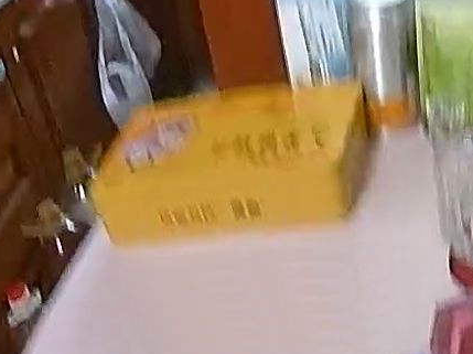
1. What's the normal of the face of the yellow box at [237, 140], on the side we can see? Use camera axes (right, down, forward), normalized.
x=-0.26, y=-0.78, z=-0.56
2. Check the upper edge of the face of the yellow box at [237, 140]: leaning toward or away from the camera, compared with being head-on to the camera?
Away from the camera.
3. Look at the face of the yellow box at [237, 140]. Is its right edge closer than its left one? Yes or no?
Yes.
